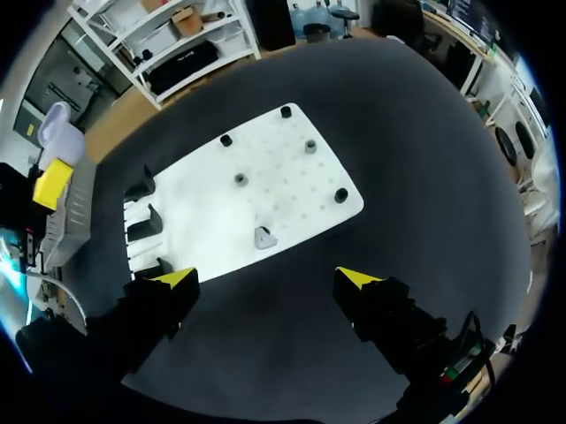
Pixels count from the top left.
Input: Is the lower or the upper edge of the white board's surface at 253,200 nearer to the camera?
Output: the lower edge
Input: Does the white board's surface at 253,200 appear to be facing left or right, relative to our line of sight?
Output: left
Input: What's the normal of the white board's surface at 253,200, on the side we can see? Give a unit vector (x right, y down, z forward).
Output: [-0.14, -0.26, -0.96]
